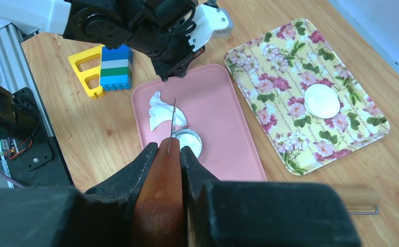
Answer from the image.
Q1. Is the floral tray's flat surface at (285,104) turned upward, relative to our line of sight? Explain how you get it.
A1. Normal (right, down, forward): (-0.02, -0.24, -0.97)
Result: yes

